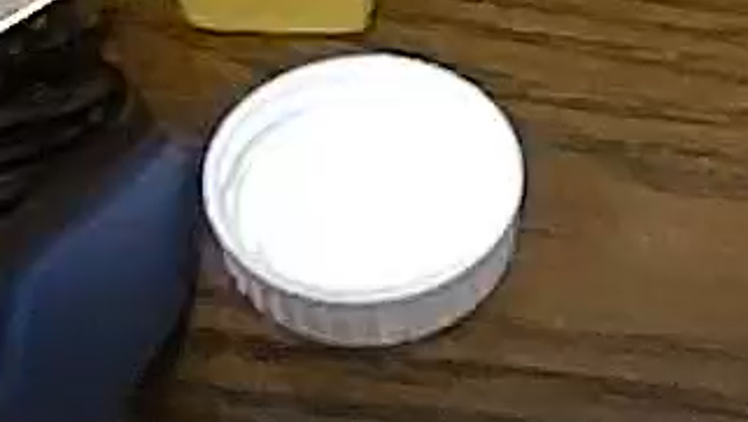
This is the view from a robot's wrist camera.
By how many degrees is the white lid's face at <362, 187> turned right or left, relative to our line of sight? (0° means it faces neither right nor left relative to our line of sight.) Left by 5°
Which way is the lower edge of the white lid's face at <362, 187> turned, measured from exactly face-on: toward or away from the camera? Toward
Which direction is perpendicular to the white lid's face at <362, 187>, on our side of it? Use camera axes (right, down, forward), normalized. (-0.07, -0.57, -0.82)
